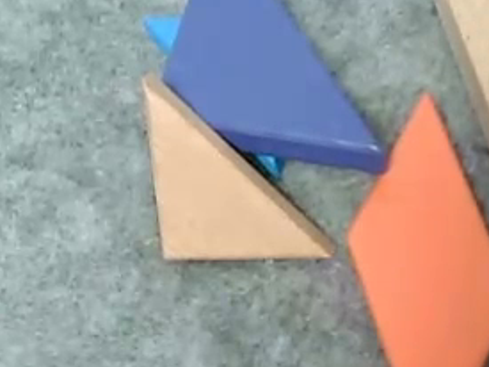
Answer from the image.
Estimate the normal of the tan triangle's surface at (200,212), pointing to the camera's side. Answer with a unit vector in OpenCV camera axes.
(-0.15, -0.11, -0.98)
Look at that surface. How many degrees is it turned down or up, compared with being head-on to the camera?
5 deg up
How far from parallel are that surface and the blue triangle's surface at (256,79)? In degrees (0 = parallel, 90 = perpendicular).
24 deg
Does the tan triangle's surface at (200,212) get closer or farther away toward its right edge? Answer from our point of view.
closer
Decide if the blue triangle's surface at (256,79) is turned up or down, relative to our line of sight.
up
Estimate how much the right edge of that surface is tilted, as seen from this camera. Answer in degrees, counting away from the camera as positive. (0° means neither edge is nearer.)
-3
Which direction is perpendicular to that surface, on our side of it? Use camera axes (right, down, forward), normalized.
(-0.06, -0.50, -0.86)
